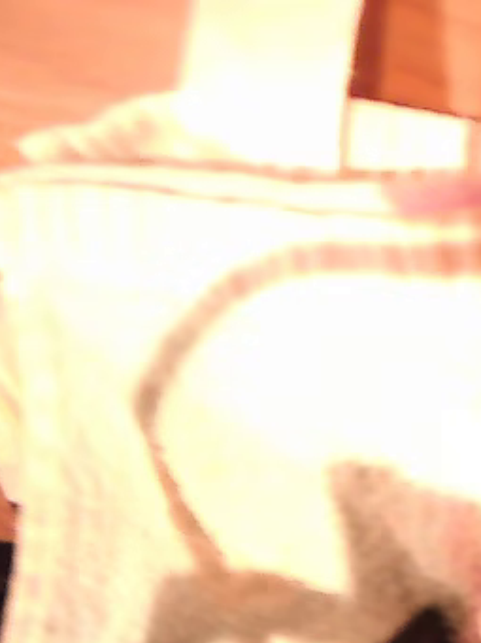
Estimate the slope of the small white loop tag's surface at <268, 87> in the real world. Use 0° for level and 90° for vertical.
12 deg

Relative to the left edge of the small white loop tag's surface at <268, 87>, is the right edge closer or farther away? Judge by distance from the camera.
closer

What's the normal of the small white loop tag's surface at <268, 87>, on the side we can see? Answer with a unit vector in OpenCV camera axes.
(-0.67, -0.06, -0.74)

